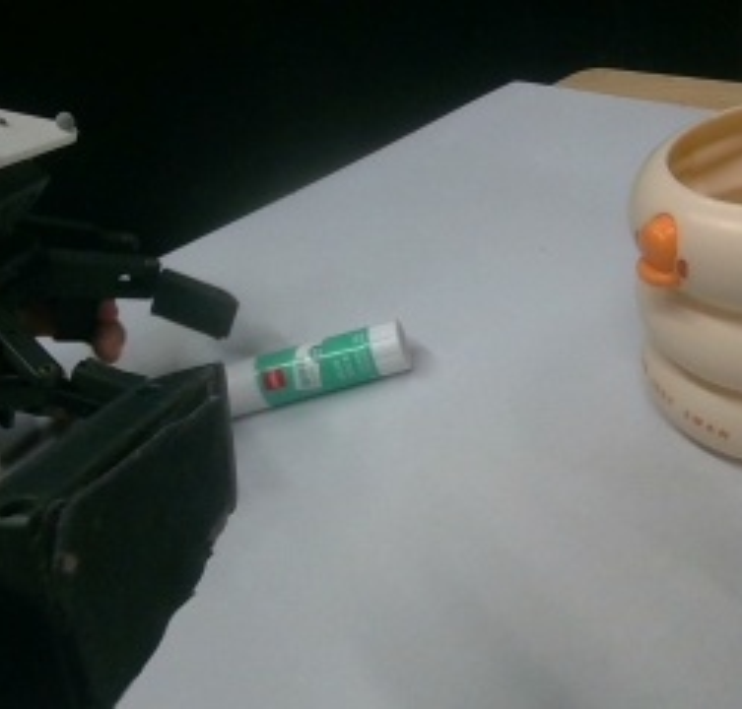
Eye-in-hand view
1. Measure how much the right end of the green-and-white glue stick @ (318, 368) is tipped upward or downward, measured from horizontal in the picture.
17 deg upward.
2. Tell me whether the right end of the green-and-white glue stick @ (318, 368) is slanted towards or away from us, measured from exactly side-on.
Towards us.
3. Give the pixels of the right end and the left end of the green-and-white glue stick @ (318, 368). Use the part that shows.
(406, 341) and (225, 396)
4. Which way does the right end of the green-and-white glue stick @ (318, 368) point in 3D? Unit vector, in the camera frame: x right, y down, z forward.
x=0.94, y=-0.29, z=-0.18
